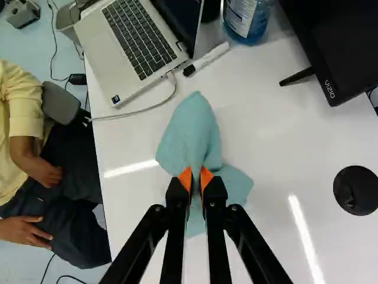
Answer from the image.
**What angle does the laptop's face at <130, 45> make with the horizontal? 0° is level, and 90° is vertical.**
1 degree

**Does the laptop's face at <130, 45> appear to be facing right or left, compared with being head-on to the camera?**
left

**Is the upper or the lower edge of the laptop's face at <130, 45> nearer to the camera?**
lower

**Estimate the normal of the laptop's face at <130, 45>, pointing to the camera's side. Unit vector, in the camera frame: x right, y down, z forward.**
[-0.17, -0.19, -0.97]

